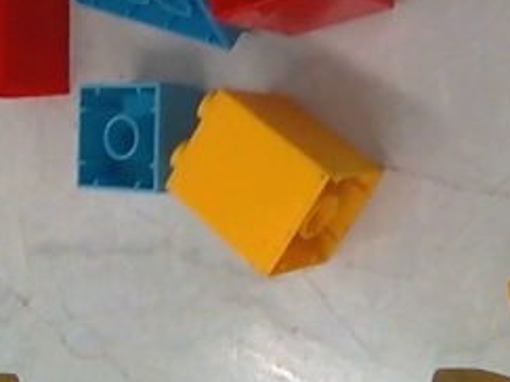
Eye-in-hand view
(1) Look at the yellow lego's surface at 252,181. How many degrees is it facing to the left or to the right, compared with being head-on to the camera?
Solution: 32 deg left
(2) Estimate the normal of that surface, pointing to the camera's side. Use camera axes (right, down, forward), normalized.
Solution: x=-0.53, y=0.04, z=-0.84
